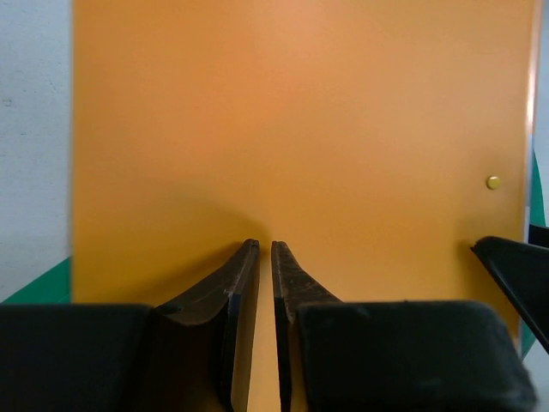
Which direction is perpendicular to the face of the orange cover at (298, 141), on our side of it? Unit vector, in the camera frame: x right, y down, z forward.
[0.36, 0.06, -0.93]
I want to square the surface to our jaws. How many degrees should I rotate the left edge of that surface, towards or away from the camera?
Turn it 22 degrees away from the camera.
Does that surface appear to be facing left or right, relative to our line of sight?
Right.
